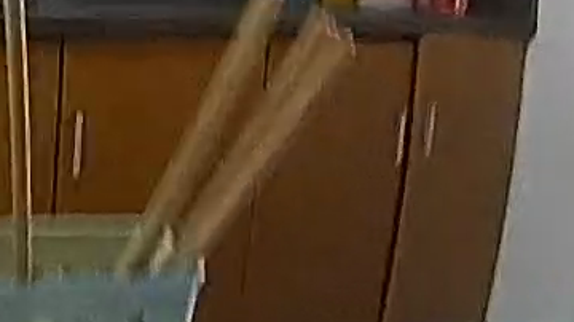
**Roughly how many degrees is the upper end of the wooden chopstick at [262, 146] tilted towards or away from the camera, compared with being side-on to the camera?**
7 degrees towards the camera

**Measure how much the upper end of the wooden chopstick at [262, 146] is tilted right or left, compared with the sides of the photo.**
36 degrees right

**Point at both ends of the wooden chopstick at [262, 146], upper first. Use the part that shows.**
[342, 27] and [175, 261]

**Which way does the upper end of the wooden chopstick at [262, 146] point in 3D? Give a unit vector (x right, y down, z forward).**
x=0.61, y=-0.79, z=-0.12

